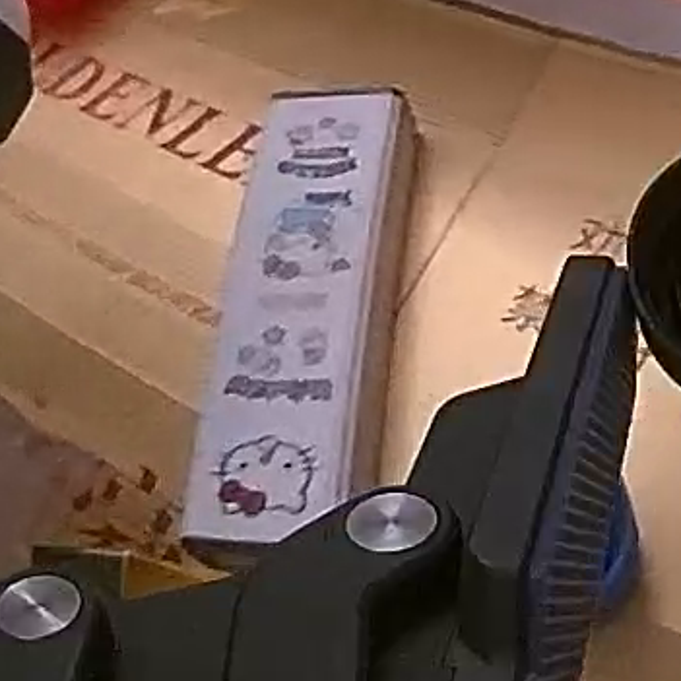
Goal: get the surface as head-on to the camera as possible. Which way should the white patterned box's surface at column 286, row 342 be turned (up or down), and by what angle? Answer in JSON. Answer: {"turn": "down", "degrees": 29}
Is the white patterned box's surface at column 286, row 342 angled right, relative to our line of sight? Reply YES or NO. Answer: NO
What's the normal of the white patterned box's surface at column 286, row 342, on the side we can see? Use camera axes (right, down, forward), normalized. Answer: [-0.36, -0.44, -0.82]
